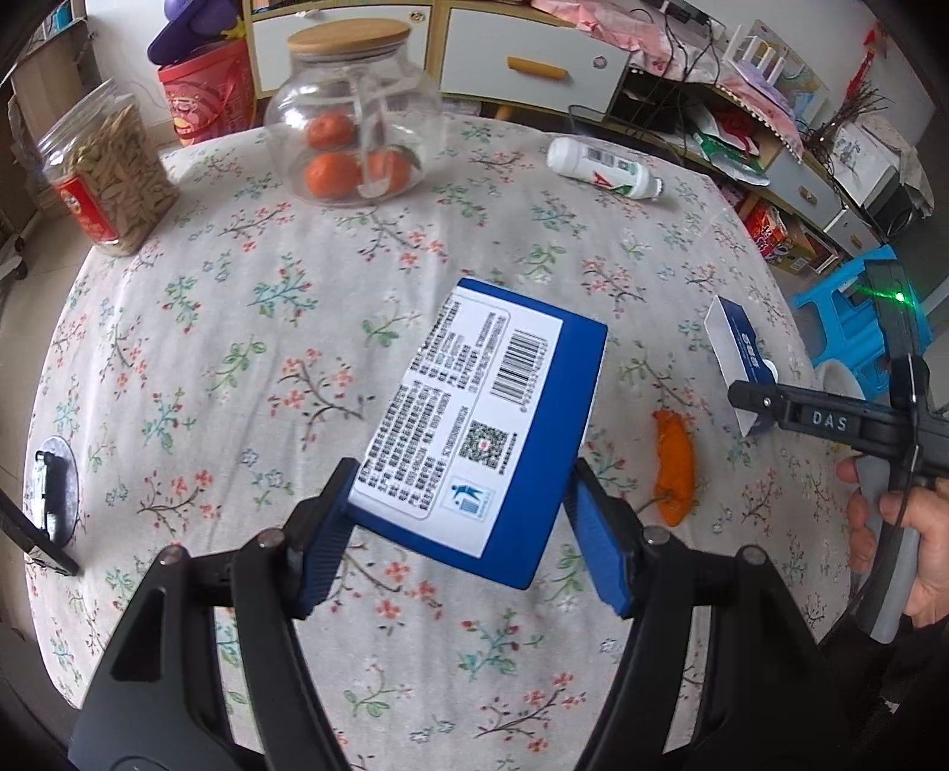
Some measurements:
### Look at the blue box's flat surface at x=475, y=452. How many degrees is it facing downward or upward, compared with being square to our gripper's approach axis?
Up by 40 degrees

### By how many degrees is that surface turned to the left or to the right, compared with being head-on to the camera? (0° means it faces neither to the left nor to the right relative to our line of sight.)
Right by 2 degrees

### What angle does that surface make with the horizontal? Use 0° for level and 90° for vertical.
9 degrees

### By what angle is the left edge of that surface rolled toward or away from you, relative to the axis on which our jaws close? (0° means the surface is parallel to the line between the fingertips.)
Away by 1 degree

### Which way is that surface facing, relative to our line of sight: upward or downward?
Up

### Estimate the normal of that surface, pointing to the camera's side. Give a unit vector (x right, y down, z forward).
x=0.02, y=-0.38, z=-0.93

